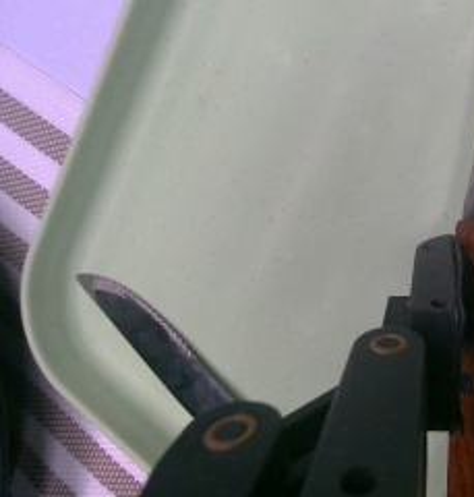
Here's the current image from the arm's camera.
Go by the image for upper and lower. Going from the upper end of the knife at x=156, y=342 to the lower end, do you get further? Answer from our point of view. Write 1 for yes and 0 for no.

0

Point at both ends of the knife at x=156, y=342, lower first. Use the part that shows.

x=218, y=411 and x=89, y=268

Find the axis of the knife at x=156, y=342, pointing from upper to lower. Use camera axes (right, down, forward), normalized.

x=0.60, y=0.64, z=-0.48

